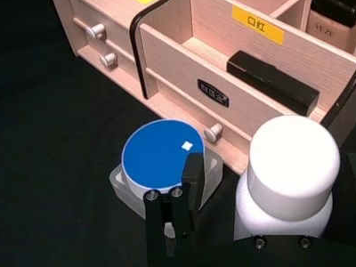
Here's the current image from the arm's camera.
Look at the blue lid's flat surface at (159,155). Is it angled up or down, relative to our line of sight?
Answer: up
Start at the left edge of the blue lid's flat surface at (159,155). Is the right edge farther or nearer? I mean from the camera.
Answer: nearer
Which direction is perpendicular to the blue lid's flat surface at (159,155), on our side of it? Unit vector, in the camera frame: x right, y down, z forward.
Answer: (-0.13, -0.60, -0.79)
